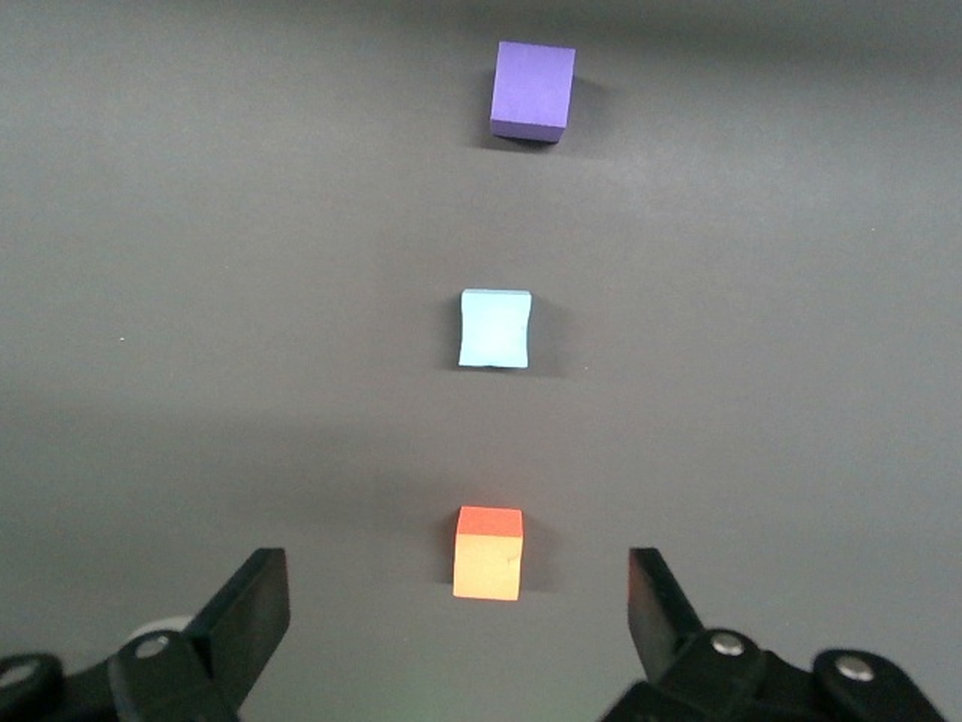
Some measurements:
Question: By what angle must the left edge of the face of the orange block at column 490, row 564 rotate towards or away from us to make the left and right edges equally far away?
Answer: Turn it 1° towards us.

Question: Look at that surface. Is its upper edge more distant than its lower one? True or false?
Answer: False.

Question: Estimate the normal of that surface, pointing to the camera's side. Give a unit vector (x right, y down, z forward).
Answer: [-0.04, 0.14, -0.99]

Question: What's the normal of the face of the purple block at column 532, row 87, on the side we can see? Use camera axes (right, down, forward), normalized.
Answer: [-0.04, 0.17, -0.99]

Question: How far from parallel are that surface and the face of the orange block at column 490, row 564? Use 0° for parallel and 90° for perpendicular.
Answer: 2°.

